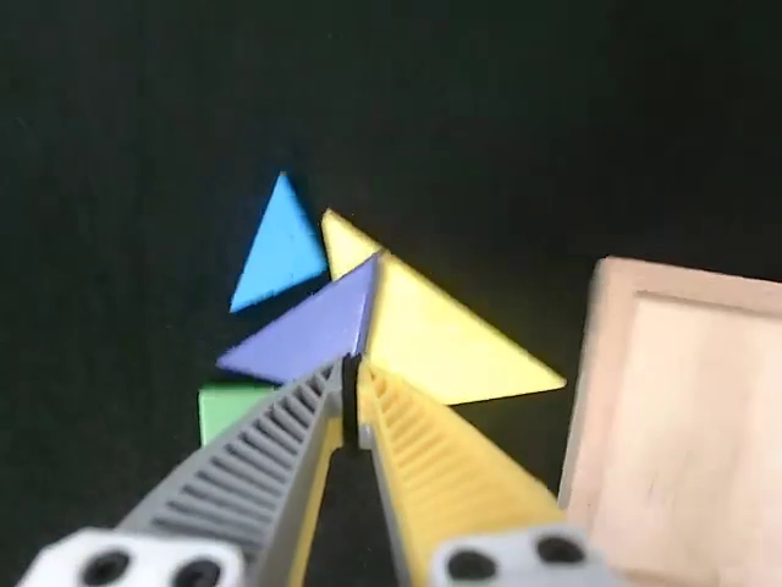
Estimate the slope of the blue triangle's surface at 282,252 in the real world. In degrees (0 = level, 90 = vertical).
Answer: 2°
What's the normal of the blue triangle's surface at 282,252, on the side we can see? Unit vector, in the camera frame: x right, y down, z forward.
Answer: x=0.00, y=0.12, z=-0.99
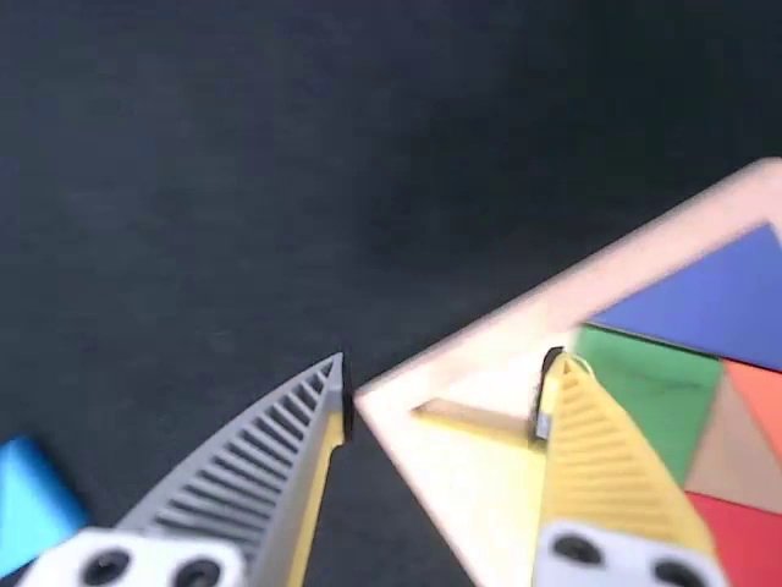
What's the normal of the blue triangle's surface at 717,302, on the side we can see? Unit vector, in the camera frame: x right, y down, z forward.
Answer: x=-0.11, y=0.24, z=-0.96
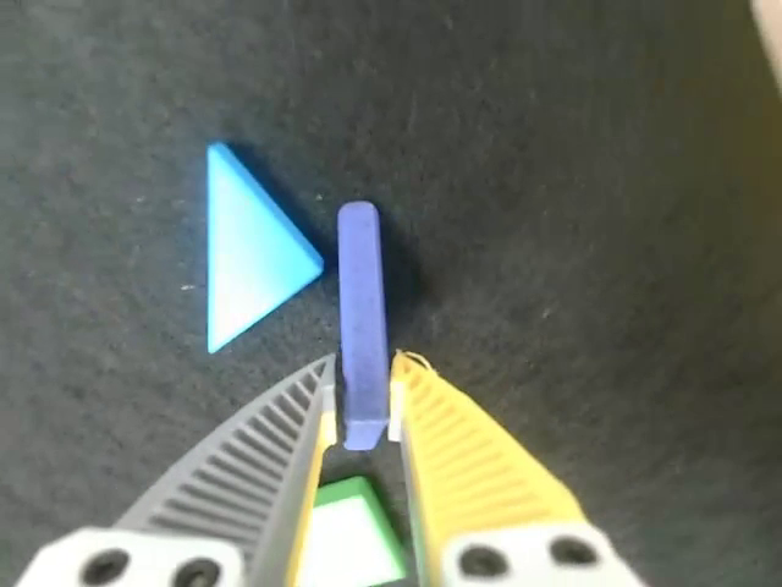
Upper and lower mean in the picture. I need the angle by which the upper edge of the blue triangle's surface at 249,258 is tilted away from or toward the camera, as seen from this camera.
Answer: toward by 21°
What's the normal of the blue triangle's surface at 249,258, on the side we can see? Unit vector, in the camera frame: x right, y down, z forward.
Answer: x=0.04, y=0.41, z=-0.91
